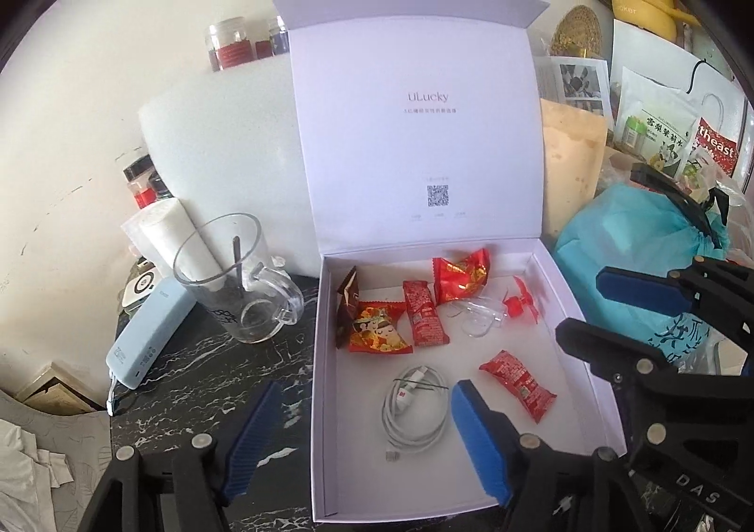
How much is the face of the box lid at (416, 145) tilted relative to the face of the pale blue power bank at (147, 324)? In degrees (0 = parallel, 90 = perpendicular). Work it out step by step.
Normal (right, down, forward): x=0.03, y=0.36, z=-0.93
Other normal: x=-0.03, y=-0.69, z=-0.73
Result: 65 degrees.
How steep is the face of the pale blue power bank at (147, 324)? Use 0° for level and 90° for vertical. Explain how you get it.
Normal (right, down, forward): x=-0.03, y=-0.69, z=-0.73
Up: x=-0.09, y=-0.69, z=-0.72
Result: 3 degrees.
